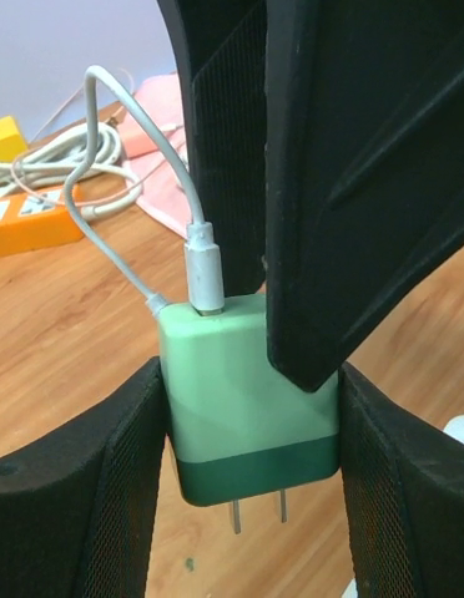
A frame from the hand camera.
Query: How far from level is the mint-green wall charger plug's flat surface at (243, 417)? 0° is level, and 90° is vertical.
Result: 61 degrees.
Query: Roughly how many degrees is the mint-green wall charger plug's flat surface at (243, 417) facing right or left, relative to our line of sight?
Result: Right by 8 degrees.
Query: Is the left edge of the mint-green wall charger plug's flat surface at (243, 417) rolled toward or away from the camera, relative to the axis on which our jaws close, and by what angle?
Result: Toward the camera by 10 degrees.
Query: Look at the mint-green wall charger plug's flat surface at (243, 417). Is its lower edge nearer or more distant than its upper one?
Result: More distant.
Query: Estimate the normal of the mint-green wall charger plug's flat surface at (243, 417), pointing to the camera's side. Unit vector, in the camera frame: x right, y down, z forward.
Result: (0.11, 0.16, -0.98)
